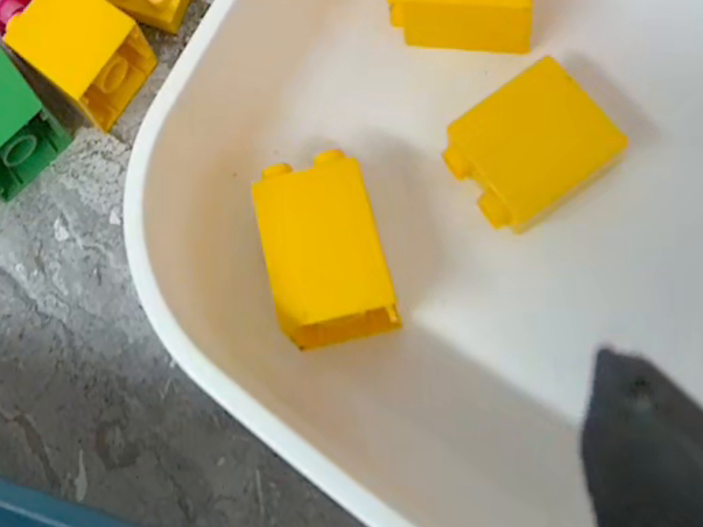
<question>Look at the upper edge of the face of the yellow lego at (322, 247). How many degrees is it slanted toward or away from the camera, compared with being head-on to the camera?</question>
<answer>15 degrees away</answer>
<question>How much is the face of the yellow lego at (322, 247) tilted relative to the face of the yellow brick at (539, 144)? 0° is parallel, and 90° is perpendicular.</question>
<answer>3 degrees</answer>
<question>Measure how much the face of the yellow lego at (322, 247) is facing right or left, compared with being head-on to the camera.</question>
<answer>8 degrees left</answer>
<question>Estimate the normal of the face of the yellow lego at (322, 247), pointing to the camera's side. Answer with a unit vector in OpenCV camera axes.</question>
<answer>[-0.11, -0.24, -0.97]</answer>
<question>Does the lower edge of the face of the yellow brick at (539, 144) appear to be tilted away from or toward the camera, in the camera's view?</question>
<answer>toward</answer>
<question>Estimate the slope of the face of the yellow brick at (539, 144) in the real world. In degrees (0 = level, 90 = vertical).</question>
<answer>1 degree</answer>
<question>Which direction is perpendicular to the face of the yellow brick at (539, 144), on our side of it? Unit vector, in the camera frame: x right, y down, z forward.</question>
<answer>[-0.08, -0.20, -0.98]</answer>
